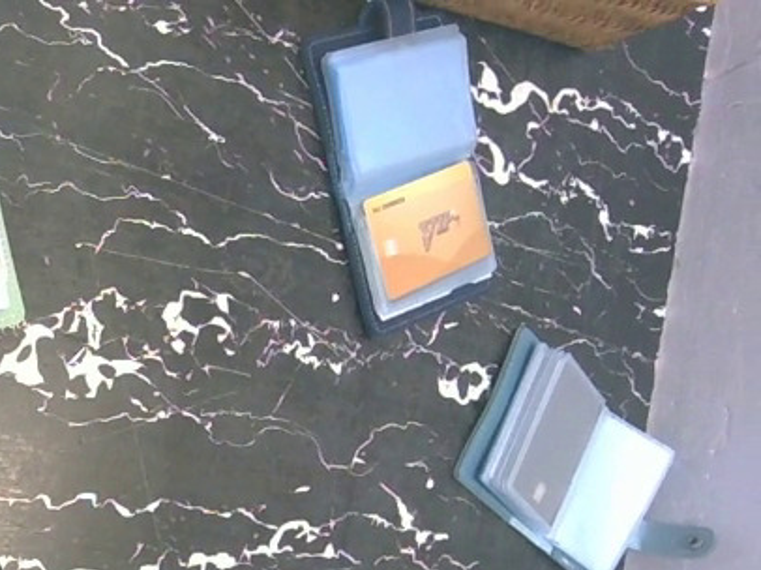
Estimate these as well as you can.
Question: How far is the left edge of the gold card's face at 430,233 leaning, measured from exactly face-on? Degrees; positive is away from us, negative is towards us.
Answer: -52

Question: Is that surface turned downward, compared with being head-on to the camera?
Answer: no

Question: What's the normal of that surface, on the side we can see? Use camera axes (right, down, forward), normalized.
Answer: [0.76, -0.10, -0.65]

